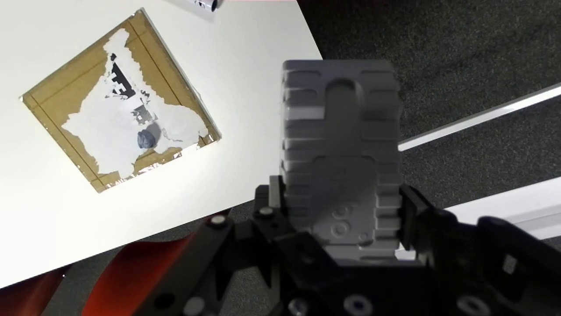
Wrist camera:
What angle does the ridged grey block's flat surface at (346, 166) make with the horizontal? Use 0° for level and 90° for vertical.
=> 27°
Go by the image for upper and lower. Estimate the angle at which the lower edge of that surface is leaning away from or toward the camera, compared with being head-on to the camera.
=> 5° away
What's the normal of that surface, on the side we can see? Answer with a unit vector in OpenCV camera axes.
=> [0.02, 0.05, -1.00]
